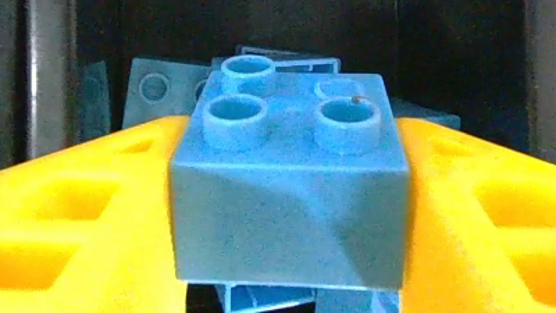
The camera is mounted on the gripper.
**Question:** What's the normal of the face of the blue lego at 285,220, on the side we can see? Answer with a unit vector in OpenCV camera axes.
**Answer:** (-0.05, 0.54, -0.84)

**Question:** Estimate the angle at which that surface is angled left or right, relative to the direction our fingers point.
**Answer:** left by 1 degree

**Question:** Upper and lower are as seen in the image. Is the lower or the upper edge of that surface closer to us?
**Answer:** the upper edge

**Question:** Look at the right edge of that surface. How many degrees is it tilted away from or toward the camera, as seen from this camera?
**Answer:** toward the camera by 3 degrees

